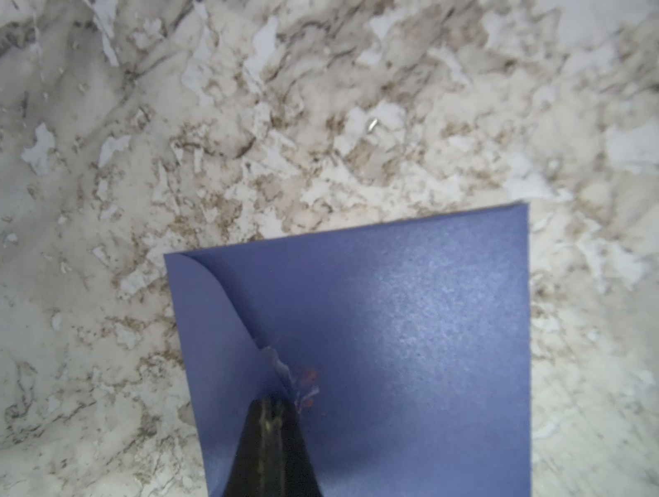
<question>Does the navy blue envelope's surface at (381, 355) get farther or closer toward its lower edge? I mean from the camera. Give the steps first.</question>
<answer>Normal (right, down, forward): [0.09, 0.15, -0.99]
Result: farther</answer>
